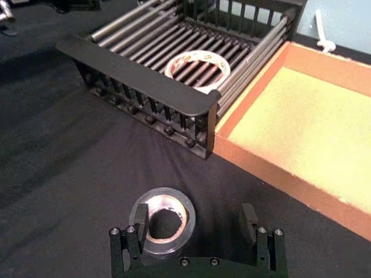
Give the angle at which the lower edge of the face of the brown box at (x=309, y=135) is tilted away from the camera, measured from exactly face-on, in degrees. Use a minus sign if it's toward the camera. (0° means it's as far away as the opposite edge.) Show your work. Normal (right, down, forward): [-0.07, -0.60, -0.80]
Result: -40
